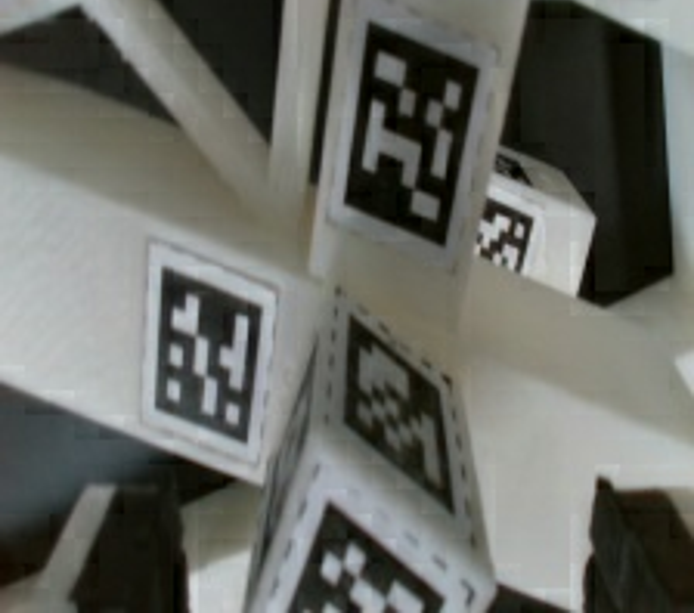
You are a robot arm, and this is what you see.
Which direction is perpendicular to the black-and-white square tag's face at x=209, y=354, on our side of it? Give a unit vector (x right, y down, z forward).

[-0.05, 0.47, -0.88]

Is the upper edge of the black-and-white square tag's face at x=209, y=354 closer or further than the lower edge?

closer

